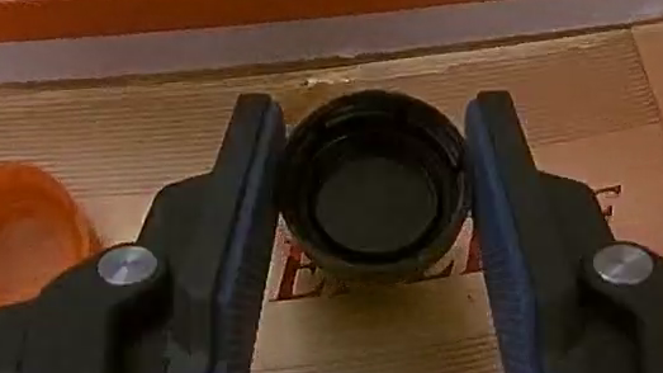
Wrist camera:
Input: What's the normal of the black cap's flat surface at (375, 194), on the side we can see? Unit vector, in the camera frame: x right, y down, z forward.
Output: (-0.06, -0.13, -0.99)
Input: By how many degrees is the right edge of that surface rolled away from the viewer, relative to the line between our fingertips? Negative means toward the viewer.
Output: -1
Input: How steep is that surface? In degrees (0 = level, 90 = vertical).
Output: 11 degrees
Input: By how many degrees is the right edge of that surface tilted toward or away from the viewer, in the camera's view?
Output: toward the viewer by 1 degree
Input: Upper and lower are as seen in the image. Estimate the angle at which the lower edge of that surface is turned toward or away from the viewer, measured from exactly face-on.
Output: toward the viewer by 7 degrees
